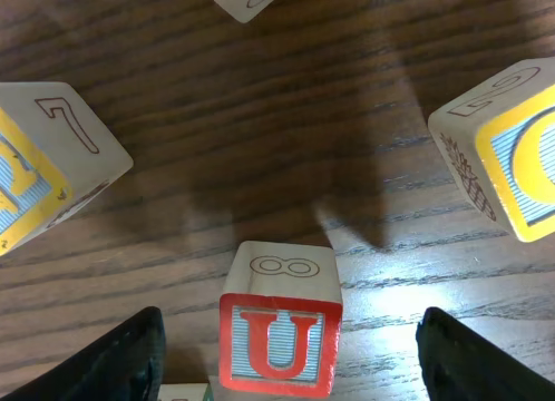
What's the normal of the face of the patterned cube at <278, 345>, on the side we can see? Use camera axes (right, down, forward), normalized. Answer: [-0.06, 0.31, -0.95]
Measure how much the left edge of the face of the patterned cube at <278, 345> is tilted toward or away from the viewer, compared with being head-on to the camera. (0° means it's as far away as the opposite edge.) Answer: Away from the viewer by 4 degrees.
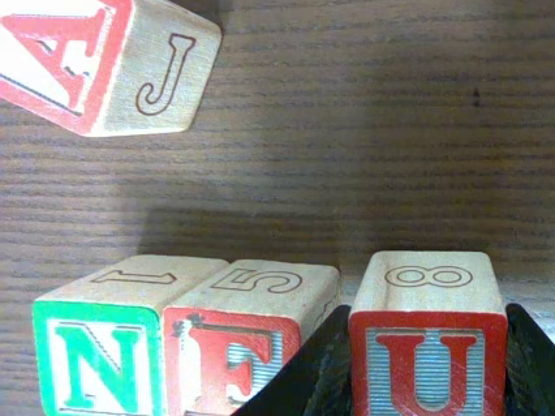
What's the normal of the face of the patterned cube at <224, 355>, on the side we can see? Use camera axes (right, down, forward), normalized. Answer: [-0.39, 0.19, -0.90]
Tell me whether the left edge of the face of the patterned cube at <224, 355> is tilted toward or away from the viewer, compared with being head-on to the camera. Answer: Away from the viewer.
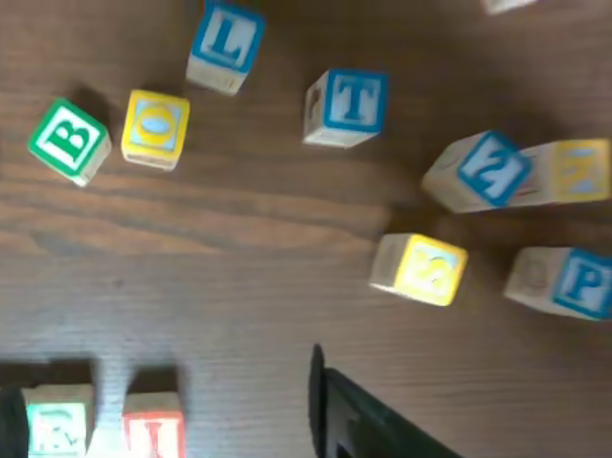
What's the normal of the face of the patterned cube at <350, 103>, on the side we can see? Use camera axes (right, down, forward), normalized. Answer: [0.32, -0.03, -0.95]
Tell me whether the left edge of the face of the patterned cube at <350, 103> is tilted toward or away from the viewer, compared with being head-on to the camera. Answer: Toward the viewer.
